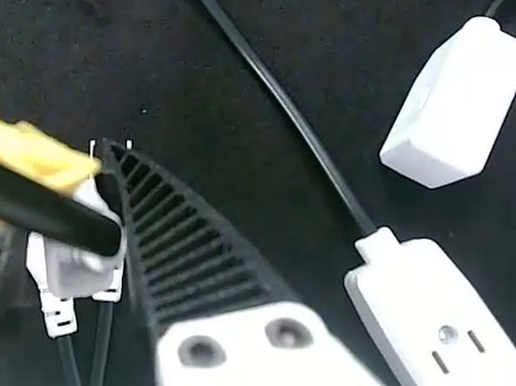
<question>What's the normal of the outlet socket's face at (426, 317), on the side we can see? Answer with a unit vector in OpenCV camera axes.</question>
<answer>(0.02, -0.25, -0.97)</answer>
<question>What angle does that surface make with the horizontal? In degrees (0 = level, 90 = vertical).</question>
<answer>10 degrees</answer>
